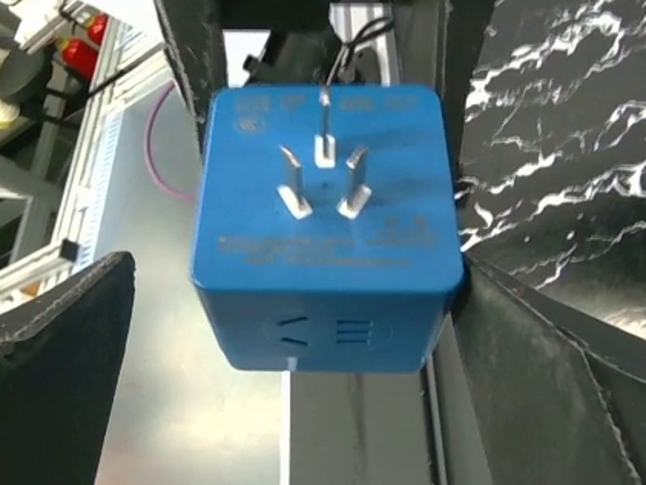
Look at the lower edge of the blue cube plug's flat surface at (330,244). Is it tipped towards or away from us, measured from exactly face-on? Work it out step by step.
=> Normal (right, down, forward): [-0.01, -0.49, -0.87]
Result: towards us
